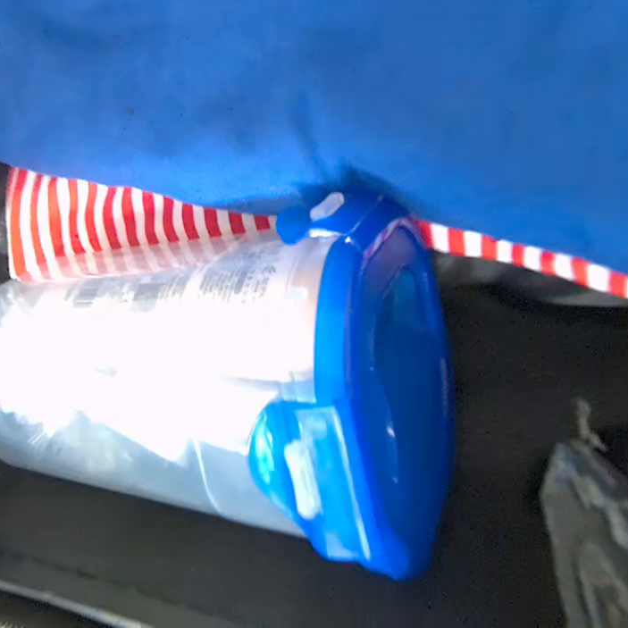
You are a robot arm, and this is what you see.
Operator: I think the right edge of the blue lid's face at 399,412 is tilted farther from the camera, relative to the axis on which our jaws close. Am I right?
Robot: Yep.
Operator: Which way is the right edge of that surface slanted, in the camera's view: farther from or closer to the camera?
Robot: Farther.
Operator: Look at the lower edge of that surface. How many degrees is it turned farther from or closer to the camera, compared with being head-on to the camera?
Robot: 0°.
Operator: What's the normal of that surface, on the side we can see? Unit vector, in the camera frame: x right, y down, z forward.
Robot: x=0.89, y=-0.04, z=-0.45
